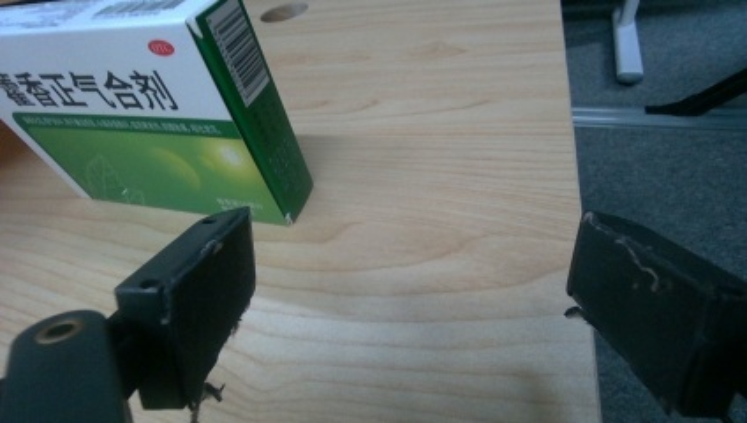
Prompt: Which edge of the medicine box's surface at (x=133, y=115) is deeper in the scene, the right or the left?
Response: the left edge

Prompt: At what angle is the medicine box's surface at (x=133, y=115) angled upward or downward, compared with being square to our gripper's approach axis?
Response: 33° downward

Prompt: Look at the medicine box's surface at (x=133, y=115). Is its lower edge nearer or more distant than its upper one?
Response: more distant

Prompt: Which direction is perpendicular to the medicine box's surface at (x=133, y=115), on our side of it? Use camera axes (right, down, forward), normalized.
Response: (-0.26, 0.74, -0.63)

